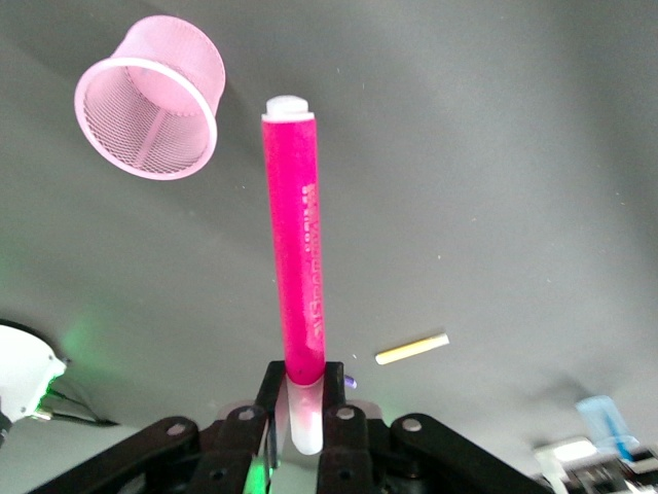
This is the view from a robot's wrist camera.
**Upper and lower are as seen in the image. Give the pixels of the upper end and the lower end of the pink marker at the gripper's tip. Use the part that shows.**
(287, 96) and (309, 453)

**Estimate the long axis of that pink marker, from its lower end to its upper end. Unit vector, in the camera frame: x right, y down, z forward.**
[-0.02, -0.90, -0.43]

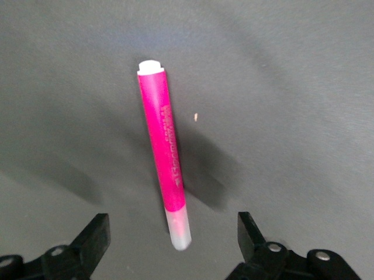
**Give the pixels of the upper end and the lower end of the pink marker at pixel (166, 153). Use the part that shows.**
(149, 60) and (183, 249)

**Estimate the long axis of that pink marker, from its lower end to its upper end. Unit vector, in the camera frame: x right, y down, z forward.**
[-0.12, -0.92, -0.38]

